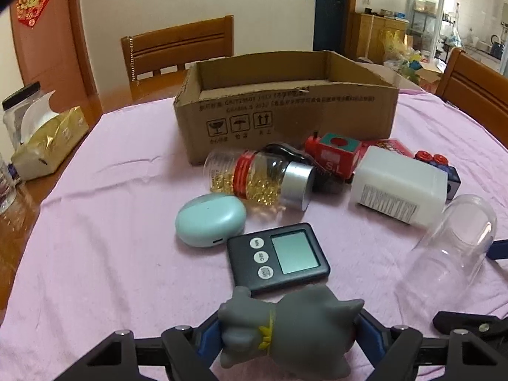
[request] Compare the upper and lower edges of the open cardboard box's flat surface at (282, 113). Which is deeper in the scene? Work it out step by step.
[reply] Normal (right, down, forward): x=0.16, y=0.62, z=-0.77
Result: the lower edge
